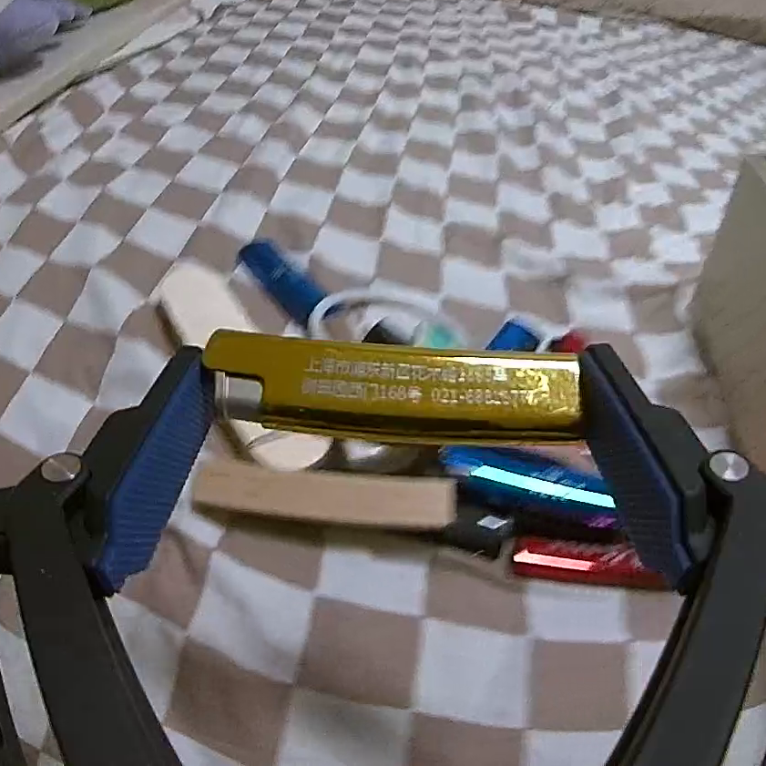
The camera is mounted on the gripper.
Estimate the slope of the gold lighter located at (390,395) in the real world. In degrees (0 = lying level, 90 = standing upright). 3°
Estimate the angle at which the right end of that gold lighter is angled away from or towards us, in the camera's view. away from us by 2°
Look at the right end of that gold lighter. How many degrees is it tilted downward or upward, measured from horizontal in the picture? downward by 4°
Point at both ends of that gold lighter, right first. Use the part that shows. (582,400) and (200,374)
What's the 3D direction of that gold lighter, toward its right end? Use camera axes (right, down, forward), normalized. (1.00, 0.07, 0.01)
